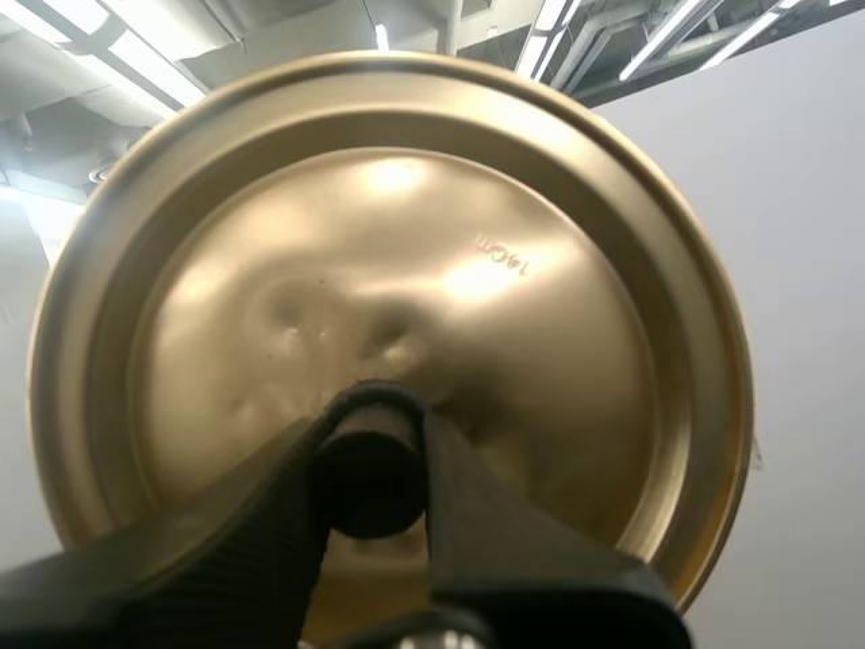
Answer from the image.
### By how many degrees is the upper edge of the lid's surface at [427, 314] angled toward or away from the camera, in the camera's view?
Toward the camera by 6°

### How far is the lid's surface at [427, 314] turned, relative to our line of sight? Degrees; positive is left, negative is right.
3

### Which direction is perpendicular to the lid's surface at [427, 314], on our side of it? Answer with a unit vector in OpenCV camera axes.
(-0.04, 0.12, -0.99)

